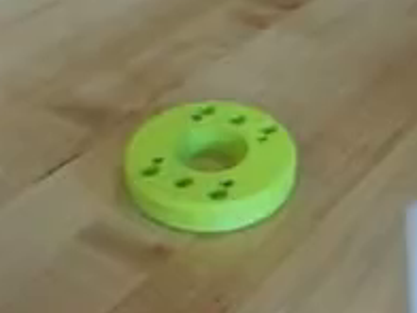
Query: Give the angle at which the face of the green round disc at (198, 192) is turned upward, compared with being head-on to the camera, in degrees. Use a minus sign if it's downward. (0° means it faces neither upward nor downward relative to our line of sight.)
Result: 46
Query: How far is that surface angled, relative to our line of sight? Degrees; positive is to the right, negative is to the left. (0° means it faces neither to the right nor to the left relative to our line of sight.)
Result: -7
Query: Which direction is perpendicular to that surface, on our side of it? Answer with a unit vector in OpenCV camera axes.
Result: [-0.07, -0.75, -0.66]
